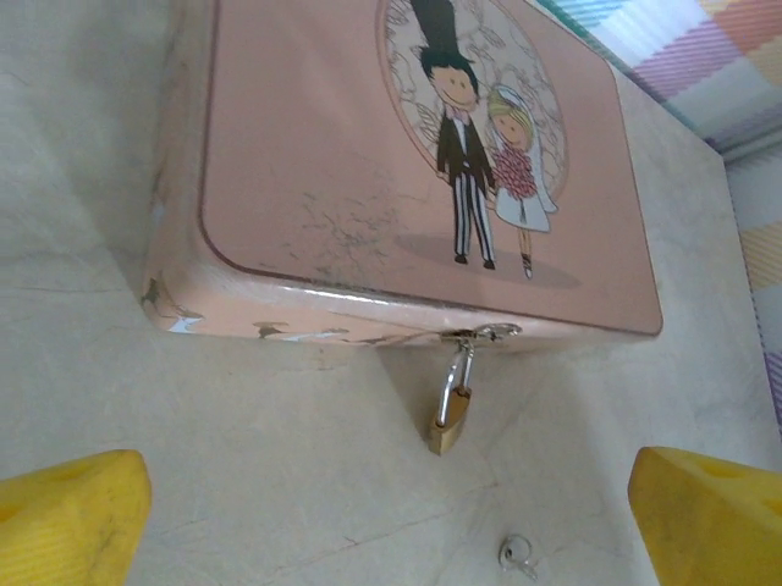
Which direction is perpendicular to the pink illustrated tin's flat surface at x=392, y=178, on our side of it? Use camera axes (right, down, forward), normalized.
x=0.59, y=-0.23, z=-0.78
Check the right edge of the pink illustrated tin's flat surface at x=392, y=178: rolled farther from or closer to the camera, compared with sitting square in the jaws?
farther
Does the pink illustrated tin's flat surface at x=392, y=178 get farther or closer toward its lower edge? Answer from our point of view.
closer
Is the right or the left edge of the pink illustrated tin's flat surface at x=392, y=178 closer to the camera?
left
